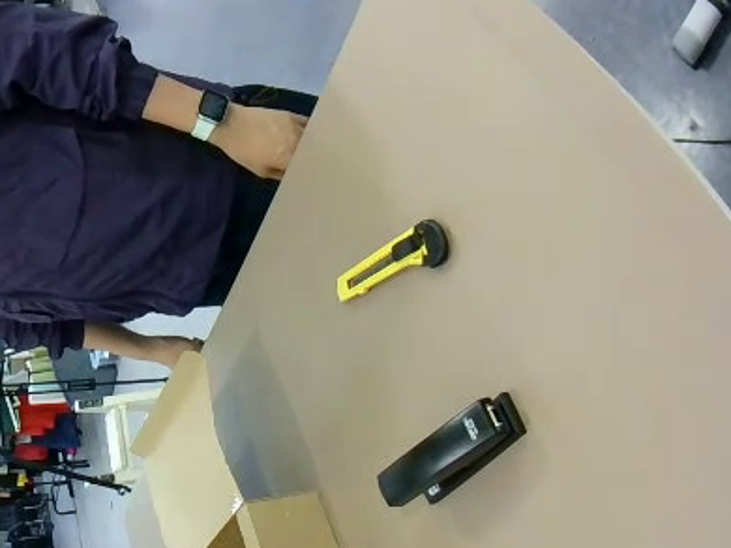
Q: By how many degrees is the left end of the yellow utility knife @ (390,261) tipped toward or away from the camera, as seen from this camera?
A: 50 degrees away.
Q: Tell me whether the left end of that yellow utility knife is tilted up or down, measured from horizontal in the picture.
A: Down.
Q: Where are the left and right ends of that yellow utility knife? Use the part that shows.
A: (335,289) and (445,234)
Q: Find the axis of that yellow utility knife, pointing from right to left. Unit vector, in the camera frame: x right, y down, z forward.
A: x=-0.56, y=0.28, z=0.78
